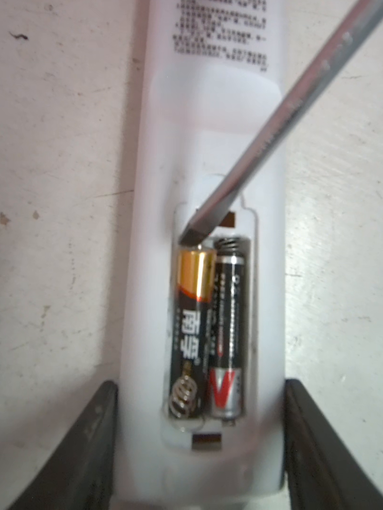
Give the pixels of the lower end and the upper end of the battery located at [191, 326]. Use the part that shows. [185, 418] and [196, 247]
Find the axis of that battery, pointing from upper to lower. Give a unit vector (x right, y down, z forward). [-0.07, 1.00, -0.04]
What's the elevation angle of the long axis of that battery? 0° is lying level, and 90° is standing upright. 3°
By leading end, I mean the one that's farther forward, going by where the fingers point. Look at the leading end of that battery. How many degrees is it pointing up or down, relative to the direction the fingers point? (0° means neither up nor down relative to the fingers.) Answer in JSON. {"direction": "up", "degrees": 55}
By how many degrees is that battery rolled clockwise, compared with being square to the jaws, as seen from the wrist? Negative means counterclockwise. 5
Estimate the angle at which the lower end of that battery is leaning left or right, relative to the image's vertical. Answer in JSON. {"direction": "left", "degrees": 4}
